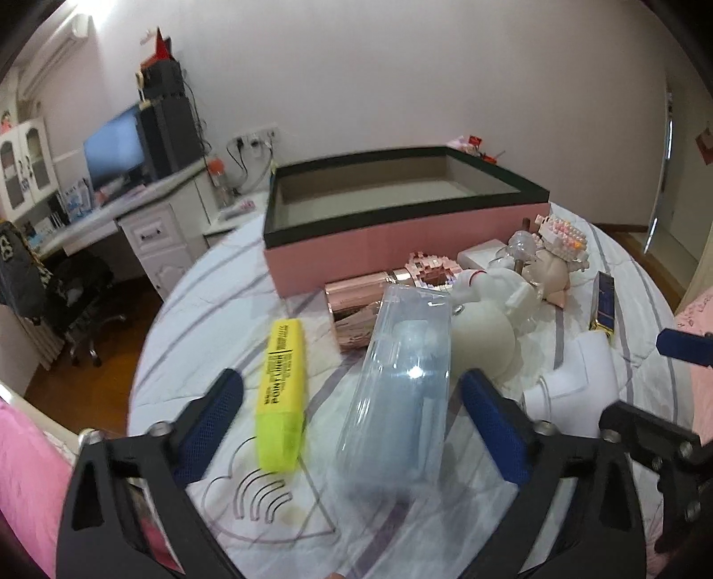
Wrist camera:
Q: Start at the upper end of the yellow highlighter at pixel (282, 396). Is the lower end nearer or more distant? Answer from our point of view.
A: Nearer.
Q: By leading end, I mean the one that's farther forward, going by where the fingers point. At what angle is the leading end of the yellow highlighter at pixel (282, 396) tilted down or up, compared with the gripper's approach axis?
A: Up by 23°.
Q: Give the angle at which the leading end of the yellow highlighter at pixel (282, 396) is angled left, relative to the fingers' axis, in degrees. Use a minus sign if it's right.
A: 5
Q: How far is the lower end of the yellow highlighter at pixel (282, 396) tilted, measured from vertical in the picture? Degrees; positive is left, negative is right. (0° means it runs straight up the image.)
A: 3
